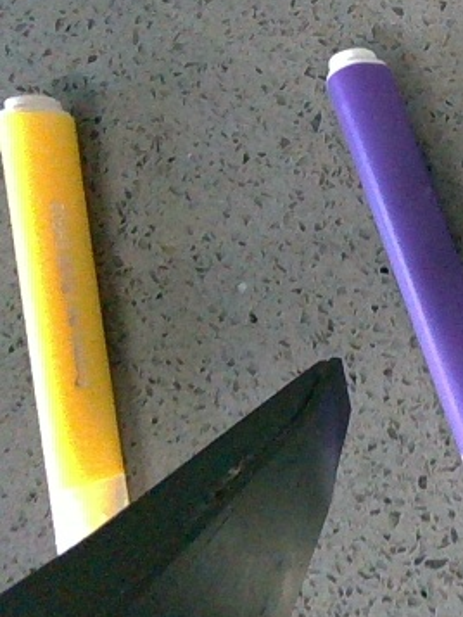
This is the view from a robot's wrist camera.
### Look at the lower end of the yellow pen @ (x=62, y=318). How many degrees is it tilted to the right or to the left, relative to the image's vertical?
Right by 8°.

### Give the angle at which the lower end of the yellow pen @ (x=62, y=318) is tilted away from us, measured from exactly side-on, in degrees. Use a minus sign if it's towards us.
-7

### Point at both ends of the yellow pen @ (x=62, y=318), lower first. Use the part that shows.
(x=93, y=542) and (x=31, y=95)

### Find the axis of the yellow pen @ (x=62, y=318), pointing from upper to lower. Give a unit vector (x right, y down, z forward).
(0.17, 0.98, -0.10)

